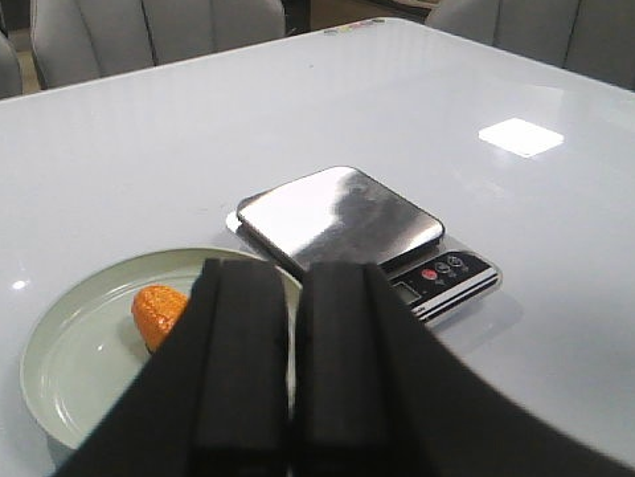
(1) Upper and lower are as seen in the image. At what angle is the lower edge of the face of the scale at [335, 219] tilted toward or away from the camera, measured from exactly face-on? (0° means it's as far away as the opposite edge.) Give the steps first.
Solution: Normal (right, down, forward): (0.04, -0.81, -0.58)
Result: 56° toward the camera
